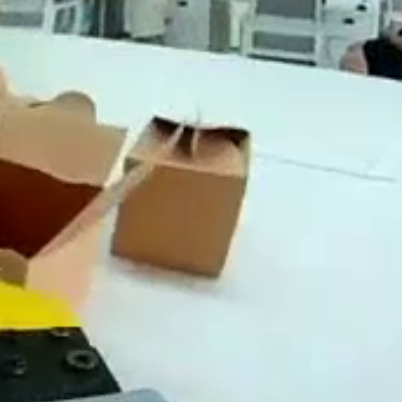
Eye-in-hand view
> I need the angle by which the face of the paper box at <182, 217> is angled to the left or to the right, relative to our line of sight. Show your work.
Normal (right, down, forward): x=-0.12, y=0.42, z=-0.90
Result: 10° left
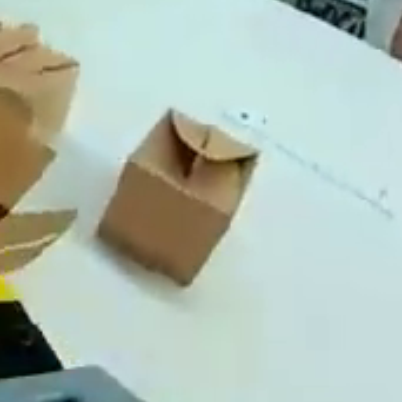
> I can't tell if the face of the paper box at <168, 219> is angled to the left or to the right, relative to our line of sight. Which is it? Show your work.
Normal (right, down, forward): x=-0.29, y=0.53, z=-0.79
Result: Left
